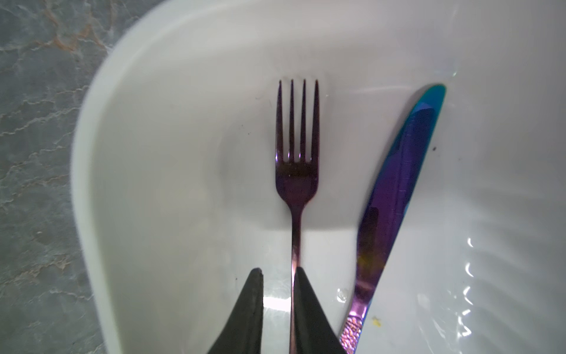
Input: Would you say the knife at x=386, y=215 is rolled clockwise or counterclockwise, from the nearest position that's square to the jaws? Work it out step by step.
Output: Ends: upper x=428, y=83; lower x=342, y=349
Axis, lower to upper (right, down, forward): (0.22, -0.95, -0.22)
Fingers: (-0.03, -0.48, 0.88)
Result: Clockwise
